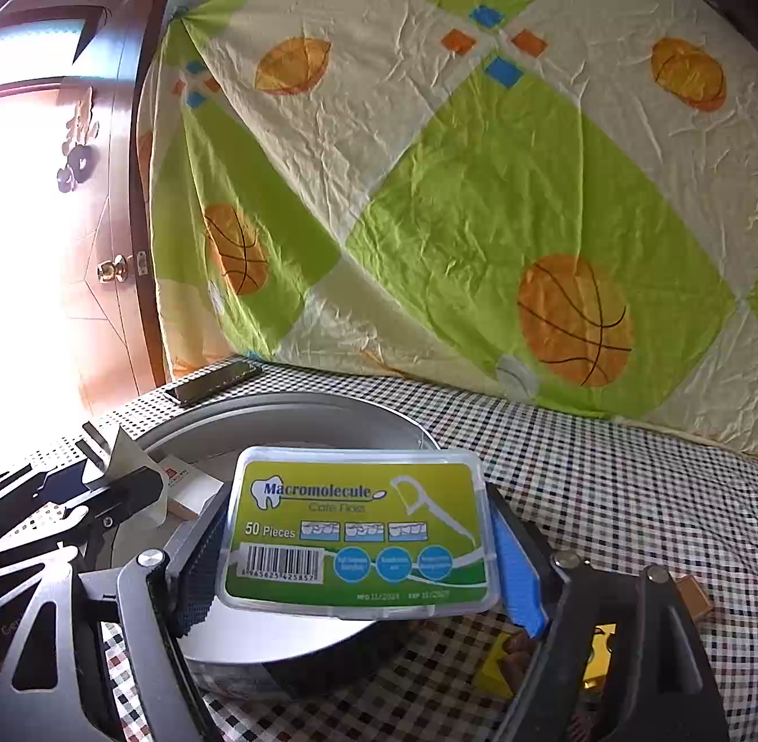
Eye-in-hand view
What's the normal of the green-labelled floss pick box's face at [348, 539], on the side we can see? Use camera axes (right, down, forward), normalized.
(0.06, -0.67, -0.74)
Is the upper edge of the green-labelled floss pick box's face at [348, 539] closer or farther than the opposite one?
Farther
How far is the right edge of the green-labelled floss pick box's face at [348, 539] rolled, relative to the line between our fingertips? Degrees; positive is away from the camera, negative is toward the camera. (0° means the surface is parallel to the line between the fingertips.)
0
